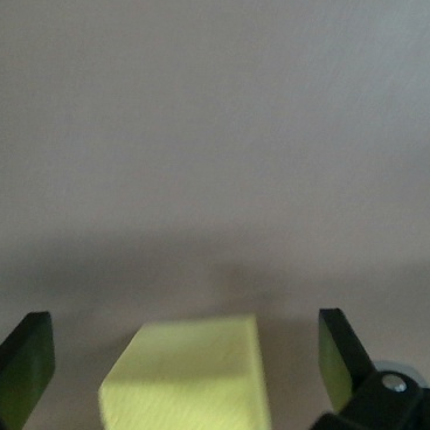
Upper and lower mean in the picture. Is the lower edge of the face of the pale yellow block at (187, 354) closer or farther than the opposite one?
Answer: Closer.
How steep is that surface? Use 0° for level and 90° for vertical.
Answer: 88°.
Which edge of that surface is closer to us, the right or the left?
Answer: Right.
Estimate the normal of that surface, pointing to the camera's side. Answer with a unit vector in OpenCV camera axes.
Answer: x=-0.09, y=-0.99, z=-0.09
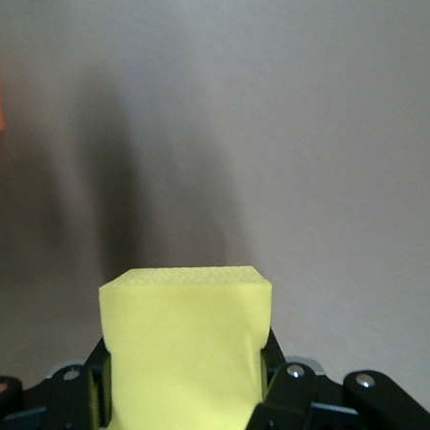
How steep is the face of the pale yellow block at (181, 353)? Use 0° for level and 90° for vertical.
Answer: 6°.
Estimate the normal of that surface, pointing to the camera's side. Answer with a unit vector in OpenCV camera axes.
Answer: x=0.00, y=0.00, z=-1.00
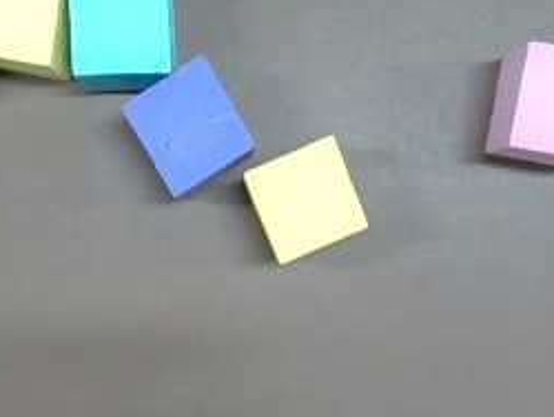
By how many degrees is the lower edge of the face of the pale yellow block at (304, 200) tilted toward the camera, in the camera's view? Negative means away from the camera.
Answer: -4
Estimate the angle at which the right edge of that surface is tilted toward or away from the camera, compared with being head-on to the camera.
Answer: 4° away.
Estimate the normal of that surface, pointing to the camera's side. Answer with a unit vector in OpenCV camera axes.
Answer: x=0.04, y=0.07, z=-1.00
